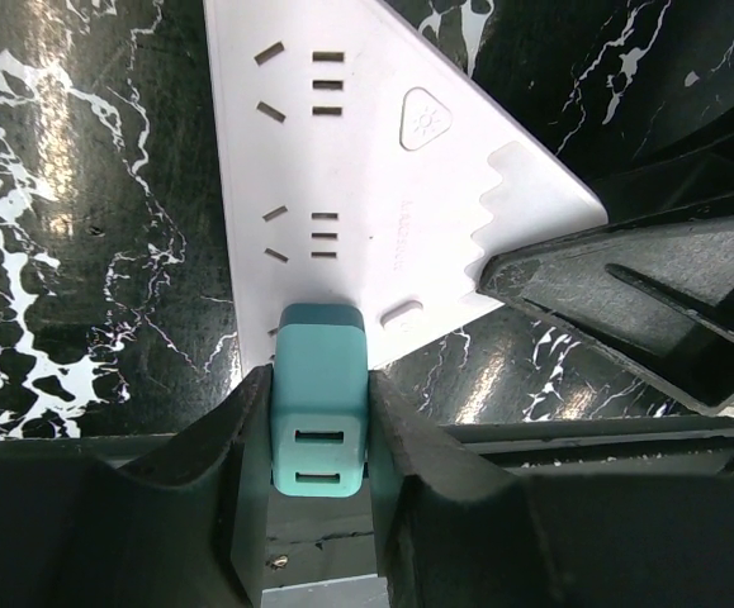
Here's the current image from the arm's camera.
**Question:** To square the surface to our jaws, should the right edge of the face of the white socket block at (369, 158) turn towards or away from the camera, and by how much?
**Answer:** Turn it 4° towards the camera

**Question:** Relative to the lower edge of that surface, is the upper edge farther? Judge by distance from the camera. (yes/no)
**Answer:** No

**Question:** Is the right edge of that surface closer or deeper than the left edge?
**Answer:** Deeper

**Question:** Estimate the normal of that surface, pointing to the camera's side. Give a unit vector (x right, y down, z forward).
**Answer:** (0.13, 0.56, -0.81)

